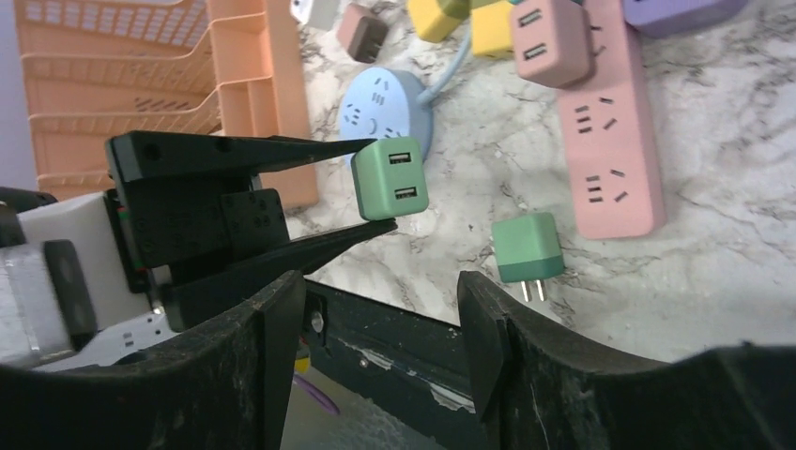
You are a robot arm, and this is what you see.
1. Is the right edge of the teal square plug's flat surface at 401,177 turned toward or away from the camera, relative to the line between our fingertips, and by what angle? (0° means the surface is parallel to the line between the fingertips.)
22° away
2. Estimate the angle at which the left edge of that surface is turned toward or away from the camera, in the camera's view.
23° toward
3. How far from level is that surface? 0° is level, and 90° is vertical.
71°
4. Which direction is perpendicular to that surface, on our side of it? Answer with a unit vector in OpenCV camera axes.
x=0.38, y=-0.03, z=-0.92
